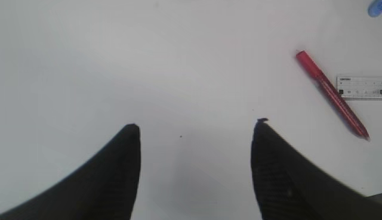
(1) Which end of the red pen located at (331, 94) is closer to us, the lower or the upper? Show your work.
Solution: Ends: upper (299, 52); lower (368, 140)
Axis, lower to upper (right, down, forward): (-0.62, -0.77, -0.15)
Result: Upper.
